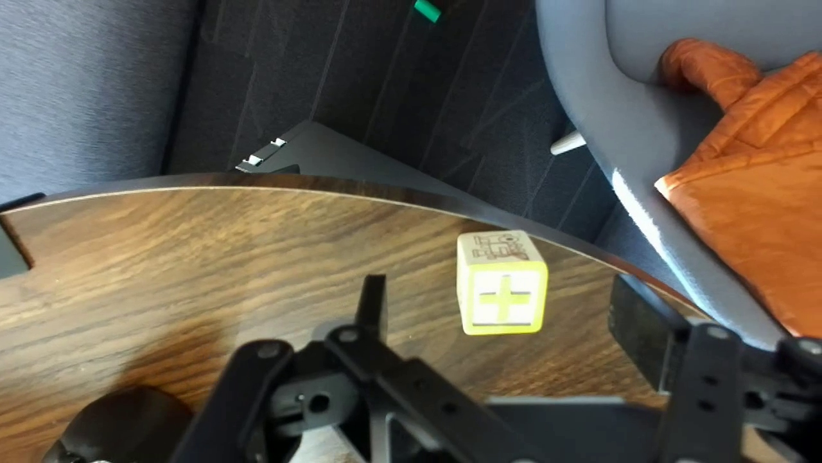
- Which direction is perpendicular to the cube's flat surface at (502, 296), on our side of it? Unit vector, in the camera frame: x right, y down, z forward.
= [-0.02, 0.37, -0.93]
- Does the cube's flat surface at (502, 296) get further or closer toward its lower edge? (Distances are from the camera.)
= further
